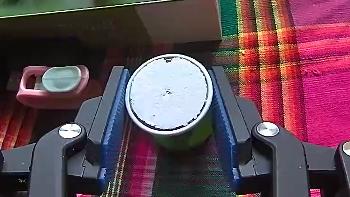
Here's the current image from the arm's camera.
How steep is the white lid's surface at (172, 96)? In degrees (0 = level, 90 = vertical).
5°.
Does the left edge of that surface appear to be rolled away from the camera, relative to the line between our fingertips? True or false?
True.
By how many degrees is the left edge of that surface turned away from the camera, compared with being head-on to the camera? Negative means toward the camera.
9
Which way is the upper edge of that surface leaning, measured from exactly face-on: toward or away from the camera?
Away from the camera.
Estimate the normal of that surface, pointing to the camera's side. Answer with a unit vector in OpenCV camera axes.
(-0.13, -0.39, -0.91)
